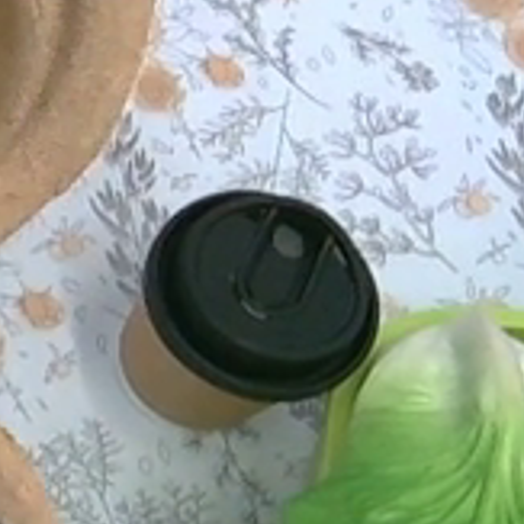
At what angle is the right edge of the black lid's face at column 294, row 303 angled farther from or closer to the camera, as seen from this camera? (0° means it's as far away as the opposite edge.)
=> farther from the camera by 24 degrees
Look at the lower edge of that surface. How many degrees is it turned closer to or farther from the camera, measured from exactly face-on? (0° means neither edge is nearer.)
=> closer to the camera by 26 degrees
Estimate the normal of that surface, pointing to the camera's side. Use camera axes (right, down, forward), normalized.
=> (0.35, -0.44, -0.83)
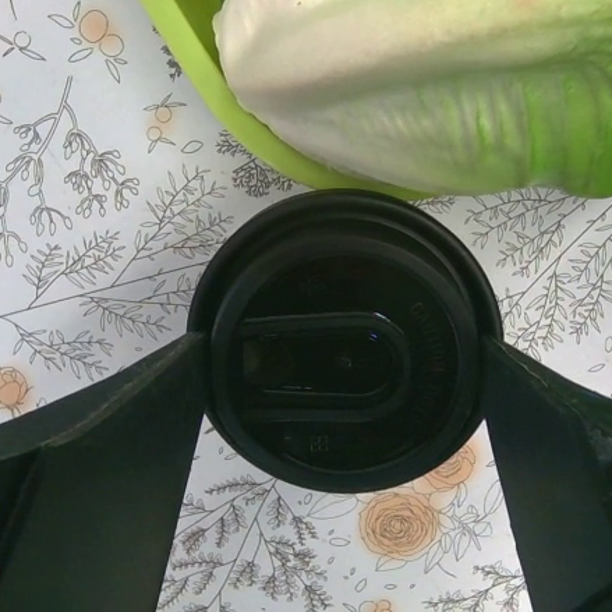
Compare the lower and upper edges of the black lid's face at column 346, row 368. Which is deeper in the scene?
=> the lower edge
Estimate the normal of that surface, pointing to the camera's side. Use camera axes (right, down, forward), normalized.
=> (-0.17, 0.17, -0.97)
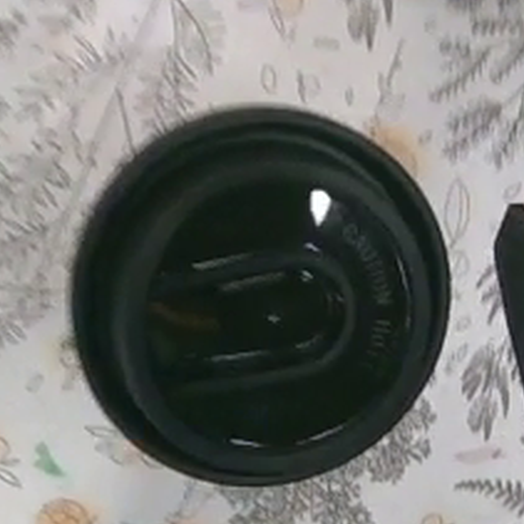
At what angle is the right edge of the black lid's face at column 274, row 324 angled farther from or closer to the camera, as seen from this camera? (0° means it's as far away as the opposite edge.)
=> farther from the camera by 14 degrees
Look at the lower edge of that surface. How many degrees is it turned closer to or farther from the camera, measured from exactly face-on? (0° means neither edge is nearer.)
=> farther from the camera by 17 degrees
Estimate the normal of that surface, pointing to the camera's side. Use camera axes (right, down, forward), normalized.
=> (0.22, 0.23, -0.95)
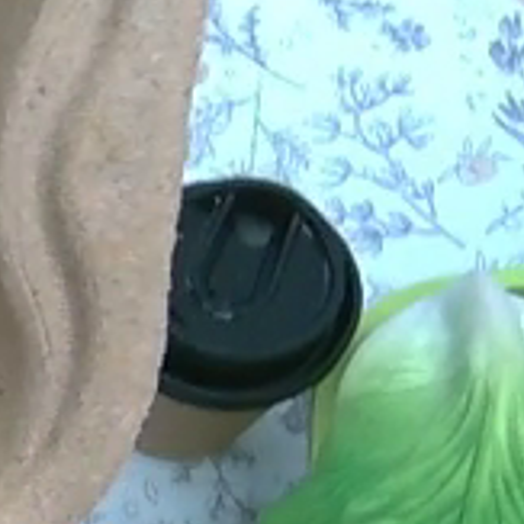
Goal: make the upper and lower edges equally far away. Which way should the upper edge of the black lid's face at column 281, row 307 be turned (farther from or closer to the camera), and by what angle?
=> turn it closer to the camera by 30 degrees
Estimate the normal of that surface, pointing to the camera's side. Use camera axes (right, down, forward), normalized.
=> (0.26, -0.51, -0.82)
